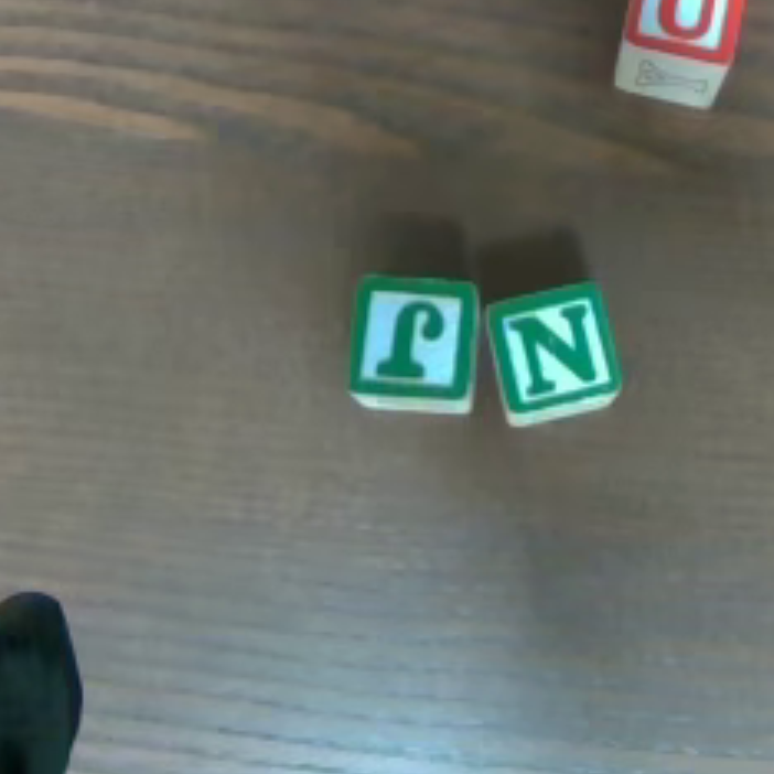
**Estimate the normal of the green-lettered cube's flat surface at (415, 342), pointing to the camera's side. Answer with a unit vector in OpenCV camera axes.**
x=-0.12, y=-0.14, z=-0.98

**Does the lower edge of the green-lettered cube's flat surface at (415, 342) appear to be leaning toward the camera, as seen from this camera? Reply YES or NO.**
YES

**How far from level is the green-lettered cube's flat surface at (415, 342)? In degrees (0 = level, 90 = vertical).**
1°.

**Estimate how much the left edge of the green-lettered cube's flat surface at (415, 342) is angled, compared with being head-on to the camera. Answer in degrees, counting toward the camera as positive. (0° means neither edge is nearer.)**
-5

